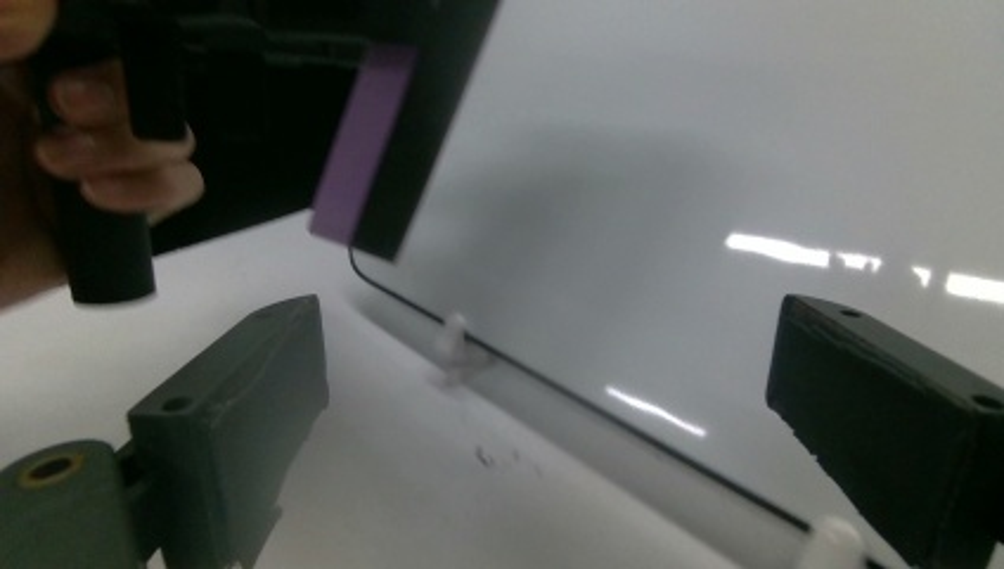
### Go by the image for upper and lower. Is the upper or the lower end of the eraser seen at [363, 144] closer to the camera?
the upper end

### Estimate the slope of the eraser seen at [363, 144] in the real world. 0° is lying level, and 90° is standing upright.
60 degrees

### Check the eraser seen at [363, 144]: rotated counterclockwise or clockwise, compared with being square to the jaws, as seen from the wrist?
clockwise

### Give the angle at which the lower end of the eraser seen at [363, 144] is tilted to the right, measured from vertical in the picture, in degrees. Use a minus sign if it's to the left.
-18

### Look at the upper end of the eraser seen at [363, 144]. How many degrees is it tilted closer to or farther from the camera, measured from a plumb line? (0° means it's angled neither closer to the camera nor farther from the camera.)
0 degrees

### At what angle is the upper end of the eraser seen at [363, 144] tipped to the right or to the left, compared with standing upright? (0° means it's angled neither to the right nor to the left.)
to the right by 30 degrees

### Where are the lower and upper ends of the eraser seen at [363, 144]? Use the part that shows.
[331, 241] and [398, 41]

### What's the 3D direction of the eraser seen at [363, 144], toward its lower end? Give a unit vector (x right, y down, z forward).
(-0.40, 0.86, 0.32)

